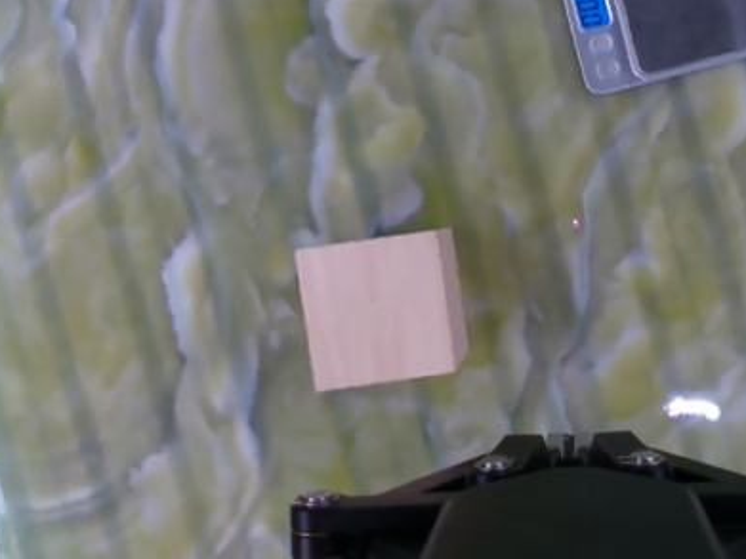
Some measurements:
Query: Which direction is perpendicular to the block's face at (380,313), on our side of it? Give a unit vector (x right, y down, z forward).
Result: [-0.23, 0.07, -0.97]
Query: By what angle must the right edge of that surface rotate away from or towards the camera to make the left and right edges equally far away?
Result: Turn it 13° away from the camera
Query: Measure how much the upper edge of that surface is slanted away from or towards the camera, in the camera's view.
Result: 7° towards the camera
